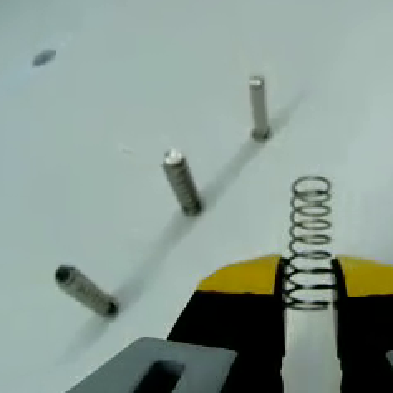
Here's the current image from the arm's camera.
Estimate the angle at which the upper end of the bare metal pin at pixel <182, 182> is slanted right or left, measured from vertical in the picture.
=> Left by 23 deg
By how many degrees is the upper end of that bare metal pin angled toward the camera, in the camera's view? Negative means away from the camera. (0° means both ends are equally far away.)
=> 50
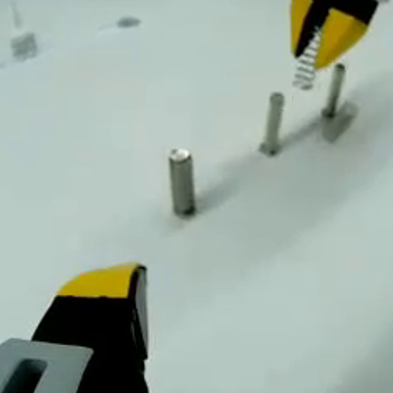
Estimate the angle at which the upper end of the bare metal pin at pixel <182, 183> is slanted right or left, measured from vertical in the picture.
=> Left by 5 deg
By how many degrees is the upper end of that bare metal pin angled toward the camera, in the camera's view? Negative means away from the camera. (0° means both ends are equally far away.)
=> 48
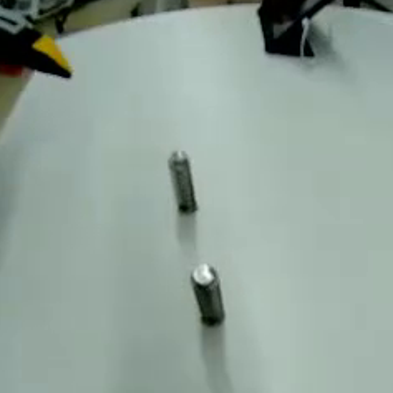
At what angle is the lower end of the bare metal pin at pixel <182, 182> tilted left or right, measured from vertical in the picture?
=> Right by 11 deg
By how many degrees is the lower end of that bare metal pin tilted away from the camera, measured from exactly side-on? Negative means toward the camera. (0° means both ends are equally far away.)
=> 45
